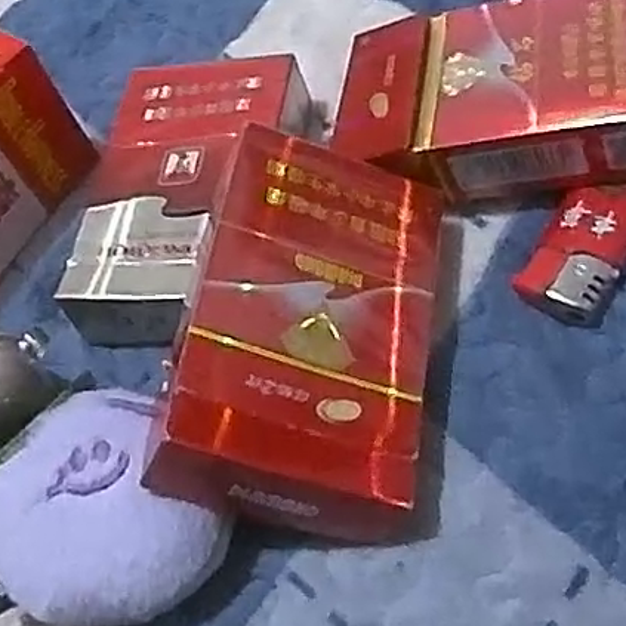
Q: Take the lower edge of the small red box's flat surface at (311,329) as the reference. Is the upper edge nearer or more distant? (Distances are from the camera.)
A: More distant
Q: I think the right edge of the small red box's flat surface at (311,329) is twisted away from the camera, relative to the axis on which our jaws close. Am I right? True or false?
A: True
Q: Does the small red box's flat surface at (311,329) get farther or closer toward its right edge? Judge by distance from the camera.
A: Farther
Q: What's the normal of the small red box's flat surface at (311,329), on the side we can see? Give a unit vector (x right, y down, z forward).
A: (0.34, -0.40, -0.85)
